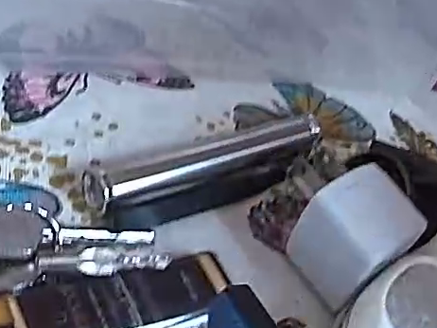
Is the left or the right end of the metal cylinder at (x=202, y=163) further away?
Right
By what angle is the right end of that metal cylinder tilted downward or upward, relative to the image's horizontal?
16° up
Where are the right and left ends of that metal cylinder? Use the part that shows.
(x=319, y=127) and (x=83, y=196)
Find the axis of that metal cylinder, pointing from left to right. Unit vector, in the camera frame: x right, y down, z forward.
(0.76, -0.23, 0.61)
